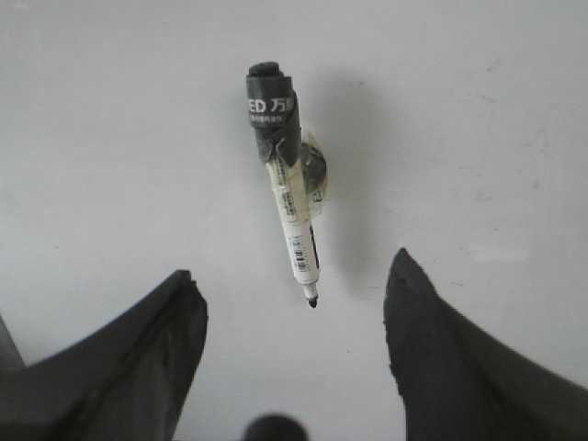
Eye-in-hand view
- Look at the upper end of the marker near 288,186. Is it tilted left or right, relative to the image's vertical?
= Left
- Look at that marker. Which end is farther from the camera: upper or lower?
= Lower
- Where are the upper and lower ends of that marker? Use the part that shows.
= 262,63 and 314,307
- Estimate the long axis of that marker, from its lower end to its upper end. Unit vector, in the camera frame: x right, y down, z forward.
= x=-0.17, y=-0.79, z=-0.59
